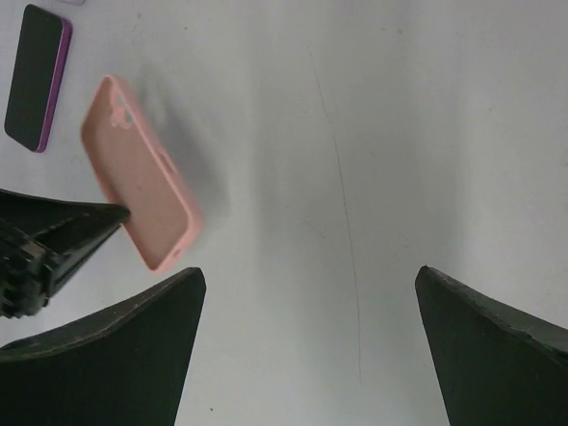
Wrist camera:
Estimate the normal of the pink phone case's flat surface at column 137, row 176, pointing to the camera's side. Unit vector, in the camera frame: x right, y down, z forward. [-0.57, 0.08, -0.82]
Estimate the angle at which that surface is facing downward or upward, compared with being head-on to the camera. 3° down
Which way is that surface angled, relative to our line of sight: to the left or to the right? Left
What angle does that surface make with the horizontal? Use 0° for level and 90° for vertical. 8°
